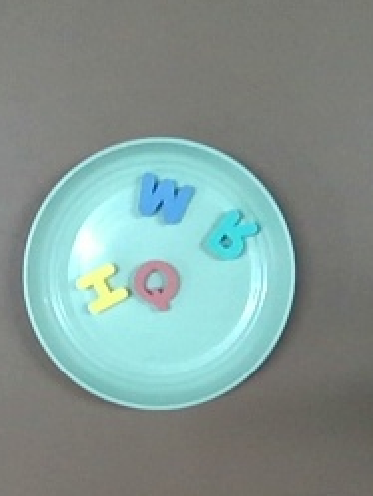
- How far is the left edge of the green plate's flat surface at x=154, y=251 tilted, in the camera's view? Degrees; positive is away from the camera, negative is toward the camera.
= -1
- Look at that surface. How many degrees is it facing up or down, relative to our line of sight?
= 0°
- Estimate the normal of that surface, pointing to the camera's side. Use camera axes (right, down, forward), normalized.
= (0.05, 0.00, -1.00)
